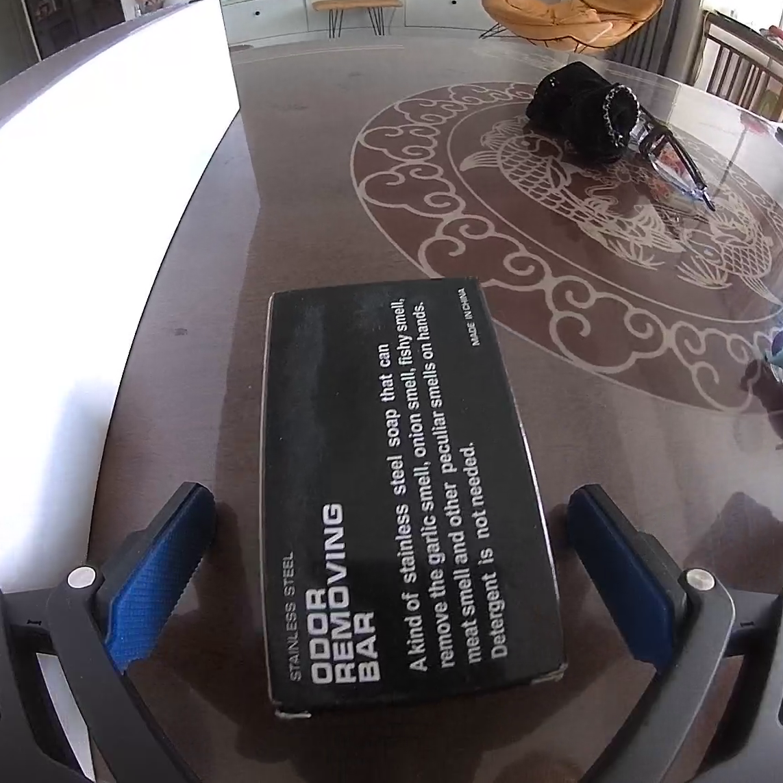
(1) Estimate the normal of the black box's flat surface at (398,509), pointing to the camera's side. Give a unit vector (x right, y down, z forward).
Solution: x=0.00, y=-0.50, z=-0.86
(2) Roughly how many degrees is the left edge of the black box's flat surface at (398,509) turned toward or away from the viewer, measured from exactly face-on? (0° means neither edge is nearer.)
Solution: 1 degree toward.
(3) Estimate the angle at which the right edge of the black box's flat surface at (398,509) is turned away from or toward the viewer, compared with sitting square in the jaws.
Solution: 1 degree toward.
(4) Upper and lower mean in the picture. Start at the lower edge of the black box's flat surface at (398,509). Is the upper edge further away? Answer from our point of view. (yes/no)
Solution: Yes.
